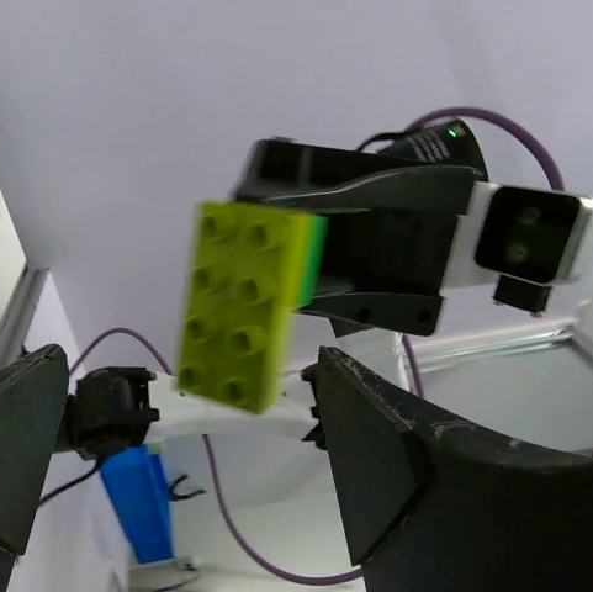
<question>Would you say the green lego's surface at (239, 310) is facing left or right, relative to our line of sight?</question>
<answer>left</answer>
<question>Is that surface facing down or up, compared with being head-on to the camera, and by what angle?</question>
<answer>down by 9°</answer>
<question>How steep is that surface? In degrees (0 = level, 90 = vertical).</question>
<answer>65°</answer>
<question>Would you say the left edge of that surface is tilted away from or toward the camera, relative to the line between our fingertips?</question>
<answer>away from the camera</answer>
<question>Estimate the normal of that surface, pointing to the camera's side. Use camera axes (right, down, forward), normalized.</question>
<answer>[-0.22, 0.12, -0.97]</answer>
